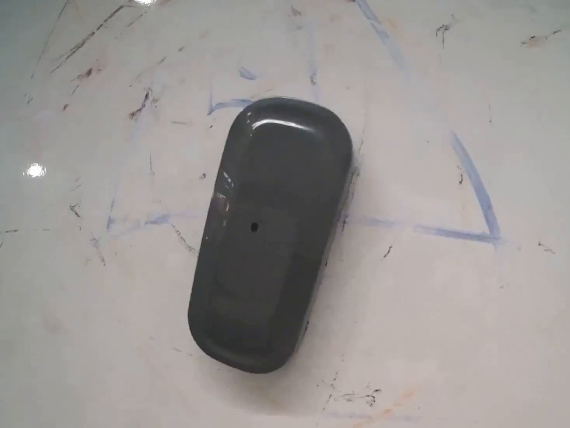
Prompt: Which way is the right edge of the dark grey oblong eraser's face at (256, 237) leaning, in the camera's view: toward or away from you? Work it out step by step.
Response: Normal (right, down, forward): (-0.29, -0.11, -0.95)
Result: toward

